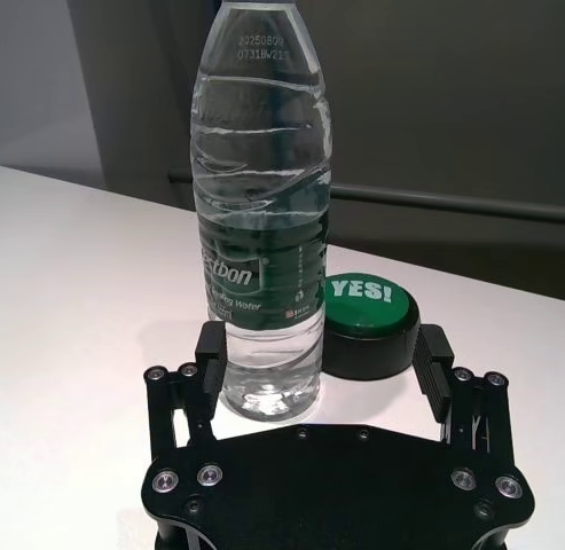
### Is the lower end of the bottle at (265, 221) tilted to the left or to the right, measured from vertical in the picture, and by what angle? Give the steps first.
Ends: lower (270, 420); upper (260, 0)
Result: Right by 1°.

